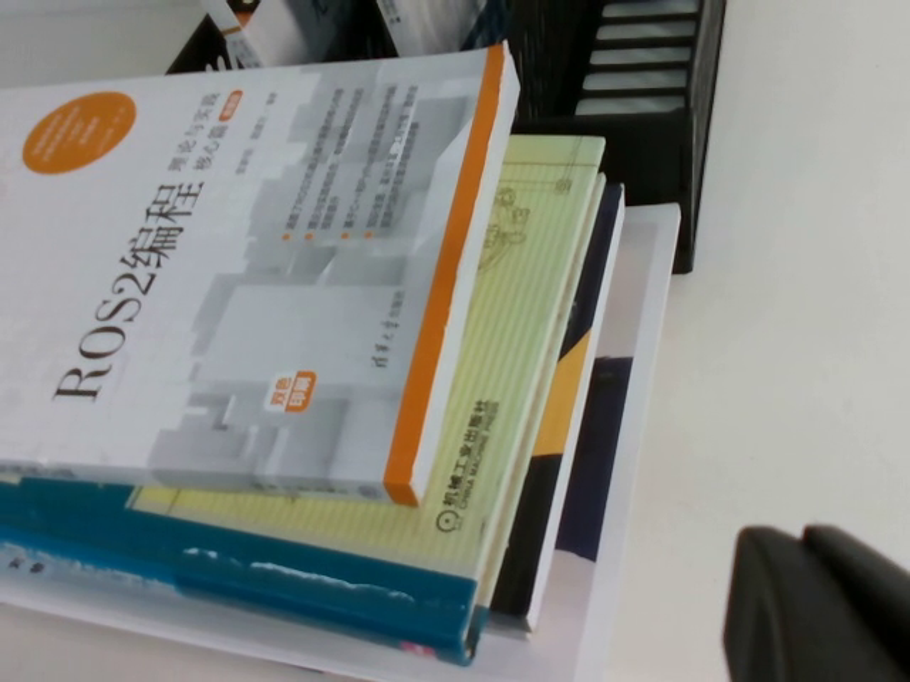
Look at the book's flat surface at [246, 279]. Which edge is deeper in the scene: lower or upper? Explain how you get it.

Normal (right, down, forward): x=-0.20, y=-0.58, z=-0.79
Result: The upper edge.

